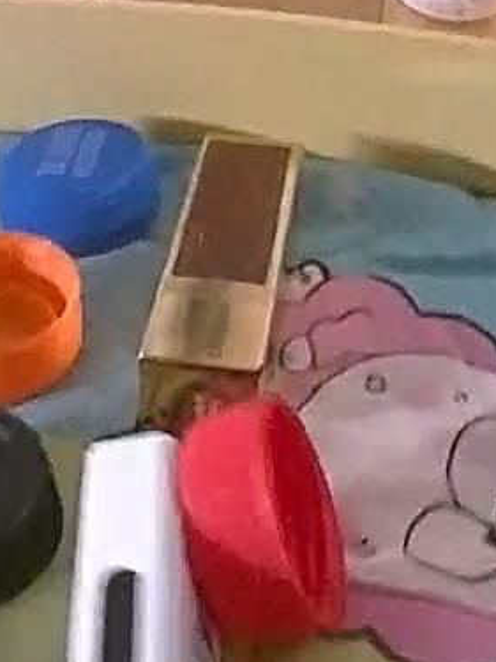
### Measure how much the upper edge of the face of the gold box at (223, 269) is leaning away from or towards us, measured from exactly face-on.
50° away.

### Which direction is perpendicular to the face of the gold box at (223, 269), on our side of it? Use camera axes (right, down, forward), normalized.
(0.03, -0.73, -0.68)

